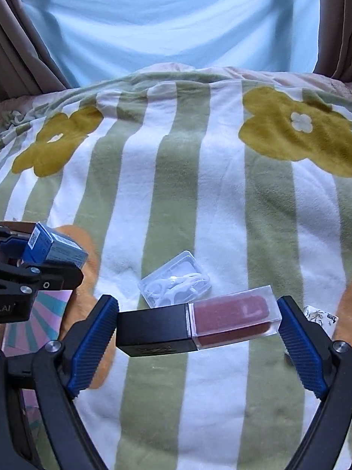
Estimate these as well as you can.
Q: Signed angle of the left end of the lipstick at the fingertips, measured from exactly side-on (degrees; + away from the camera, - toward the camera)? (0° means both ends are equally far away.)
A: 7
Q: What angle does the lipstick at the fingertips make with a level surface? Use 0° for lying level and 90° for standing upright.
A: 1°
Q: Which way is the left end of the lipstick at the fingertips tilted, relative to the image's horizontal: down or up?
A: Down
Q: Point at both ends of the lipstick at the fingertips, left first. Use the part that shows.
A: (115, 336) and (279, 308)
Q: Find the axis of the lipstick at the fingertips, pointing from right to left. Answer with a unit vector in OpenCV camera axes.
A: x=-0.97, y=0.20, z=0.12
